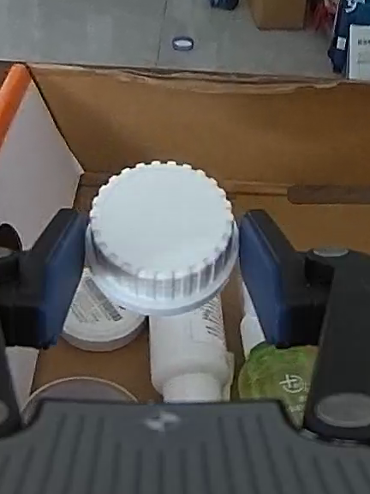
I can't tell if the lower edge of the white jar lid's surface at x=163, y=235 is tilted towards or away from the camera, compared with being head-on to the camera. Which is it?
towards the camera
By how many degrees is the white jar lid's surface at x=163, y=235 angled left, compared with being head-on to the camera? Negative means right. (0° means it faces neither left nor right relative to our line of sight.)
0
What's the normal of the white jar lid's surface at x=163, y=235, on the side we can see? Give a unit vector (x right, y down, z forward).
x=0.02, y=-0.63, z=-0.78
